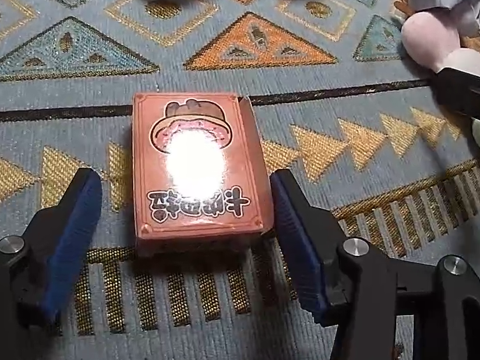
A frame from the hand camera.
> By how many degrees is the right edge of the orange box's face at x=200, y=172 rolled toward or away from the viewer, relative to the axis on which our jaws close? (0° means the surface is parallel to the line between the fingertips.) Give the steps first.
Normal (right, down, forward): x=0.22, y=-0.40, z=-0.89
Line between the fingertips: x=0.98, y=-0.02, z=0.18
Result: 4 deg away from the viewer
